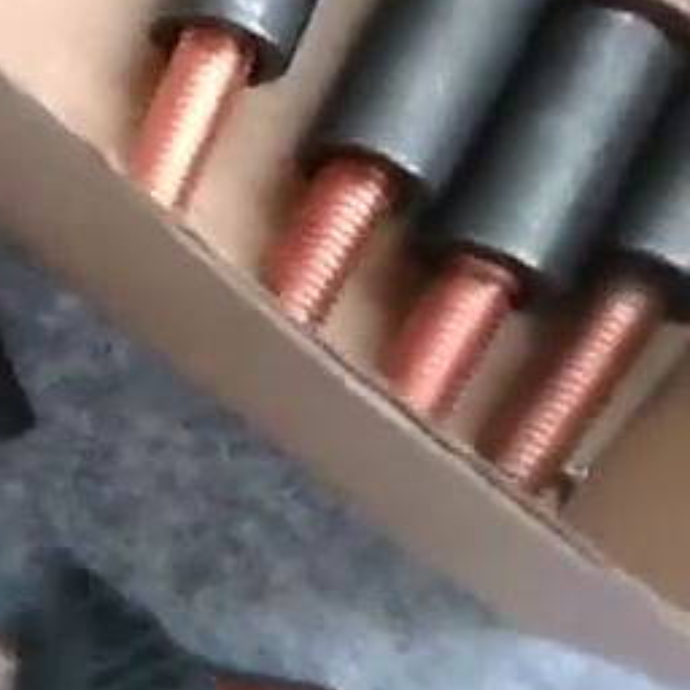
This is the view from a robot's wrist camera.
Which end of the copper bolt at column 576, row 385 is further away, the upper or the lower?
upper
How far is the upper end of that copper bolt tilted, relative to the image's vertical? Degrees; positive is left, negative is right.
-36
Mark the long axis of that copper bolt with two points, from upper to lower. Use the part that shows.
column 649, row 285 and column 506, row 480
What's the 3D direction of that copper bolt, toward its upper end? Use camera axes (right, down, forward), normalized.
x=0.55, y=-0.80, z=0.23
